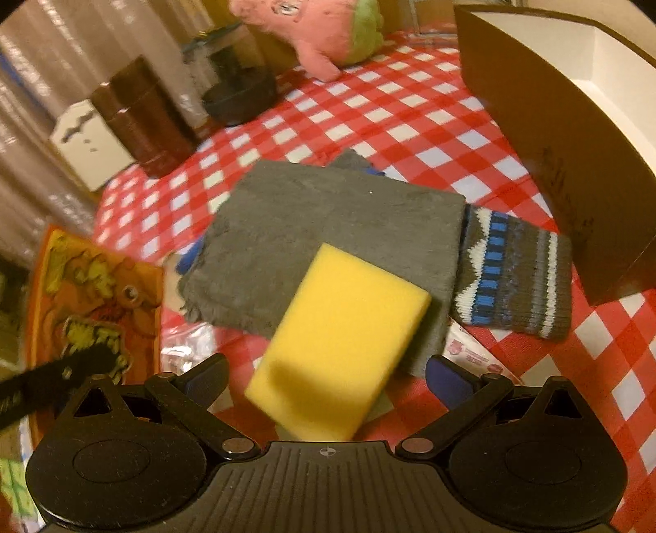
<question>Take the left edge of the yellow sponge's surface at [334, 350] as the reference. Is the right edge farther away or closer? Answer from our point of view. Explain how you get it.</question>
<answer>Normal (right, down, forward): x=-0.32, y=-0.20, z=-0.93
Result: closer</answer>
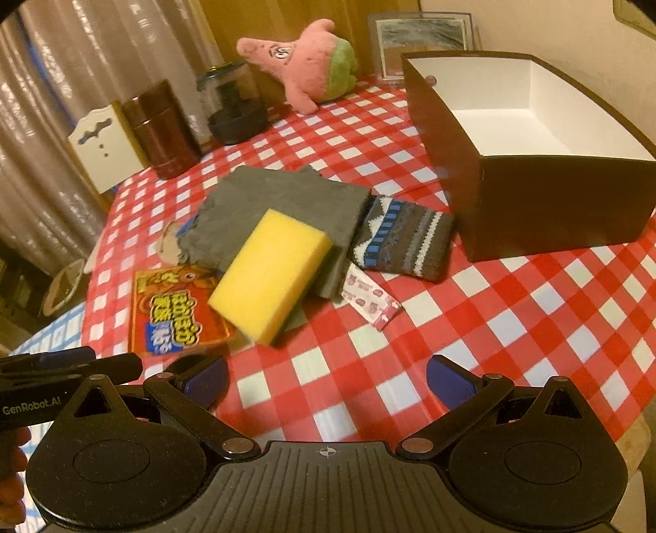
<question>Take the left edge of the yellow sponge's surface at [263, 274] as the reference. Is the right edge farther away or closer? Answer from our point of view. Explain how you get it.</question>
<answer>Normal (right, down, forward): x=-0.27, y=-0.32, z=-0.91
Result: closer</answer>
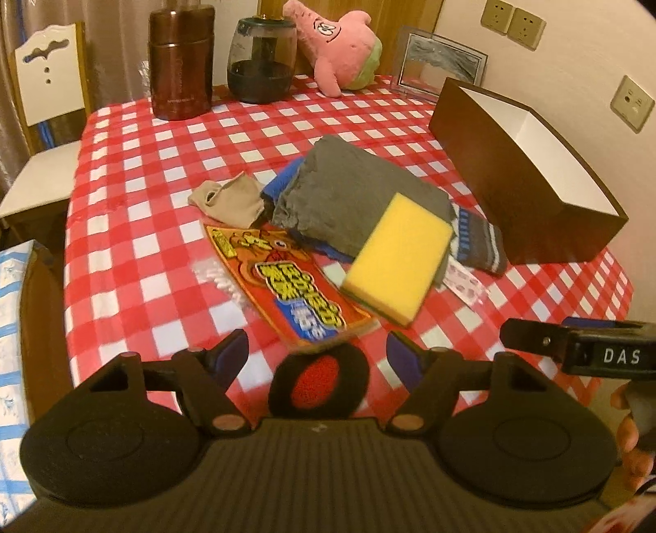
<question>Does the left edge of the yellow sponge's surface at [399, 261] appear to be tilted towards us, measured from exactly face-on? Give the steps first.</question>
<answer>Normal (right, down, forward): x=0.14, y=-0.29, z=-0.95
Result: yes</answer>
